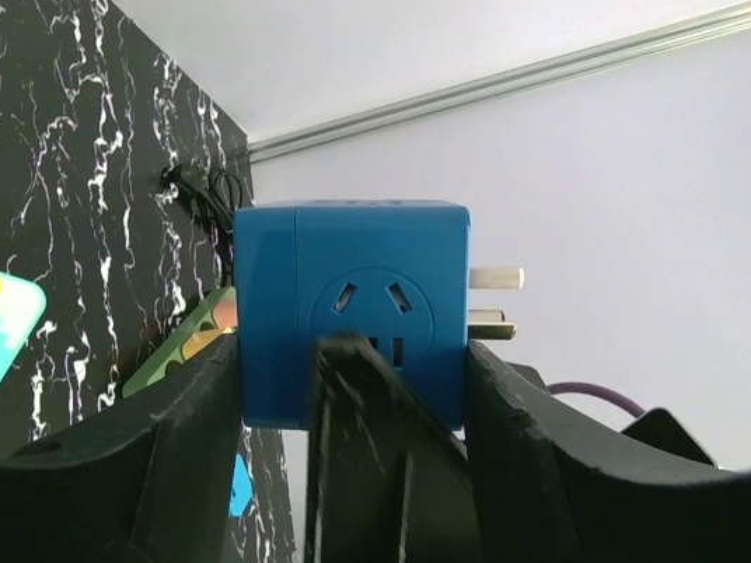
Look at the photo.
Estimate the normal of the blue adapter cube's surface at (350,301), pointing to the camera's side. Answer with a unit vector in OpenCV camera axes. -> [-0.03, 0.25, -0.97]
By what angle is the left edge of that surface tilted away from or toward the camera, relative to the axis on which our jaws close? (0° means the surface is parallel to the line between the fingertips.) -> Away from the camera by 3°.
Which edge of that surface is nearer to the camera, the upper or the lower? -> The upper edge.
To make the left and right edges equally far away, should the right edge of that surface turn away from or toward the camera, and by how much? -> Turn it away from the camera by 5°.
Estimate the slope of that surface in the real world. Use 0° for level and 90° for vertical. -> 84°.
